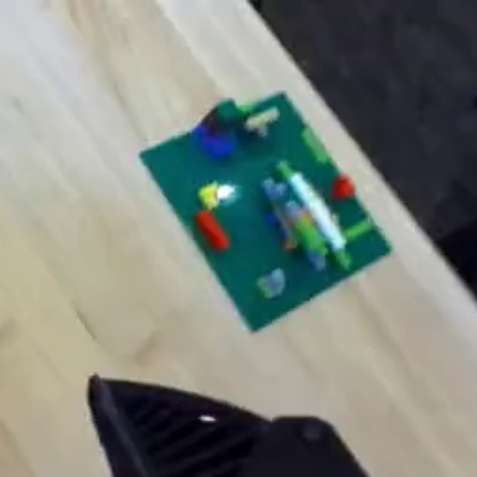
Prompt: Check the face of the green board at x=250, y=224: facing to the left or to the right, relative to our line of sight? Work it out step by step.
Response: Normal (right, down, forward): x=0.56, y=-0.38, z=-0.74
Result: to the right

